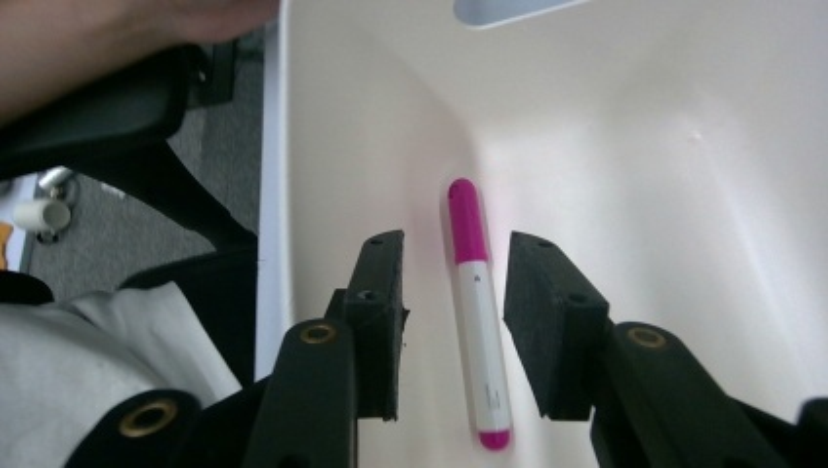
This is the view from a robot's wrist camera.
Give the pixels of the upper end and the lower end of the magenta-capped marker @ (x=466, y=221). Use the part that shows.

(x=460, y=179) and (x=471, y=262)

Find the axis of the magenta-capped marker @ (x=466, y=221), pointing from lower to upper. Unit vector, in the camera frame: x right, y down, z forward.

(-0.10, -0.96, 0.25)

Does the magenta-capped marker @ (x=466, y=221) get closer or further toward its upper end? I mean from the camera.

Further.

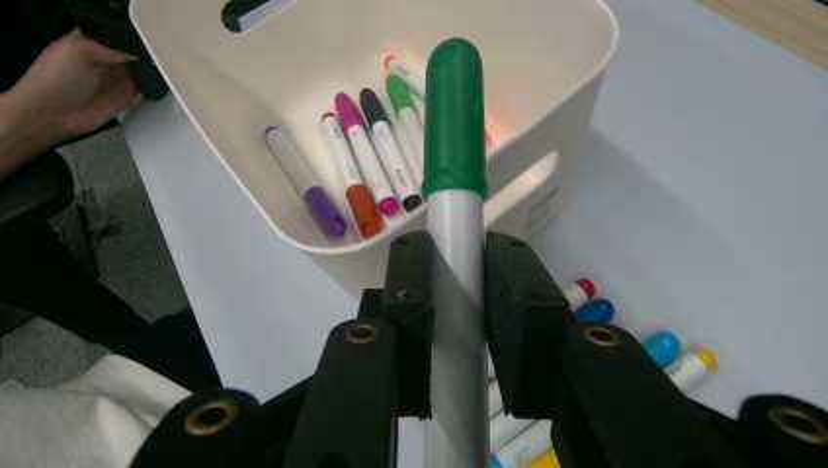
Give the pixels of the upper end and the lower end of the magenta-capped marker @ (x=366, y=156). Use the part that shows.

(x=339, y=93) and (x=392, y=215)

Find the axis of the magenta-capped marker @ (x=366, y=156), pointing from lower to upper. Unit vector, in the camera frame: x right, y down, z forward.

(-0.36, -0.80, 0.48)

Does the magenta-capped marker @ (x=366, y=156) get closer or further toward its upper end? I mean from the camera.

Further.

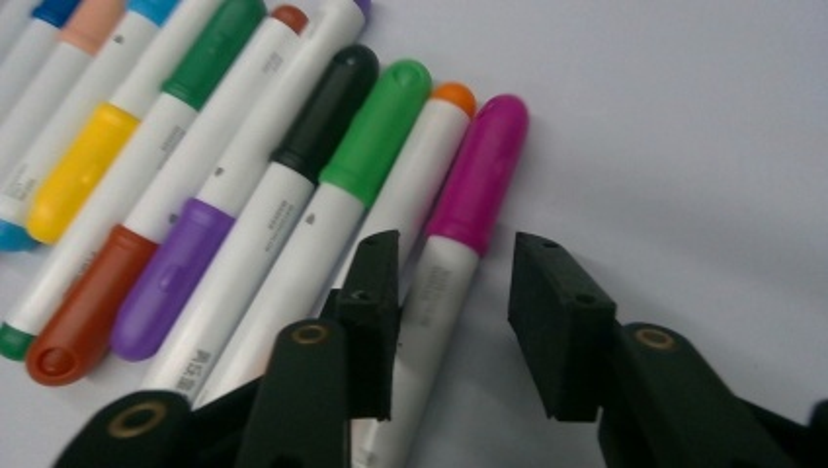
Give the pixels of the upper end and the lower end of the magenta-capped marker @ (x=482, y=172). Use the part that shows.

(x=512, y=95) and (x=453, y=245)

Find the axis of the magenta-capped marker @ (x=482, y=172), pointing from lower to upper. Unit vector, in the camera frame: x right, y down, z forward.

(0.38, -0.89, 0.27)

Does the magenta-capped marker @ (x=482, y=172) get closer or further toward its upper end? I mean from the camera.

Further.

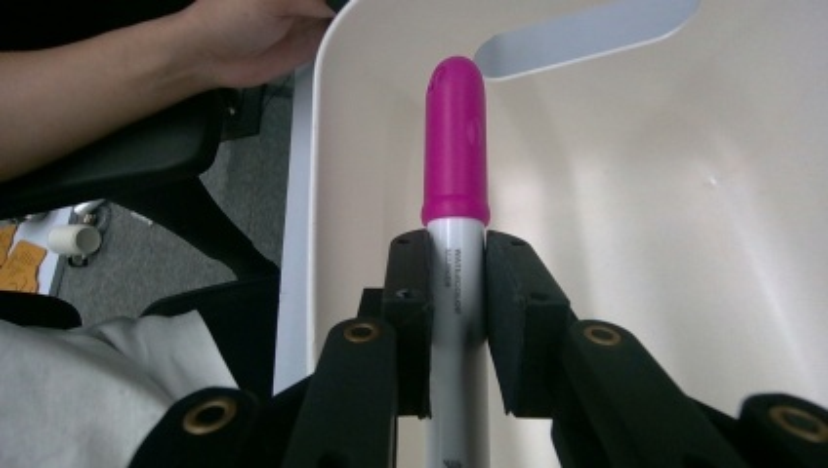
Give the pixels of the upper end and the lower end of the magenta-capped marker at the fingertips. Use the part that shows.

(x=455, y=57) and (x=457, y=223)

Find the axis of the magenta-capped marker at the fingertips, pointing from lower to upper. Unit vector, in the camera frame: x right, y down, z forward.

(0.02, -0.96, 0.28)

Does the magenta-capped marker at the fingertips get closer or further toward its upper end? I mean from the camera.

Further.

